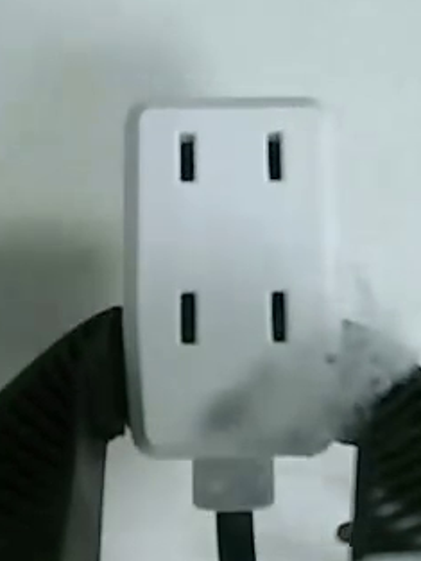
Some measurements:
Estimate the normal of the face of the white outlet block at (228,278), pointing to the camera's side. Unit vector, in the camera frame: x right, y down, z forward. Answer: [-0.04, 0.00, -1.00]
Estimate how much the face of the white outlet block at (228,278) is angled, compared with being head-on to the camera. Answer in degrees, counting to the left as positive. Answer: 1
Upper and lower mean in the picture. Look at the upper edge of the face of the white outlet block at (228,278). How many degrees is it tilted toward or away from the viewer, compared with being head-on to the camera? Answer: 0 degrees
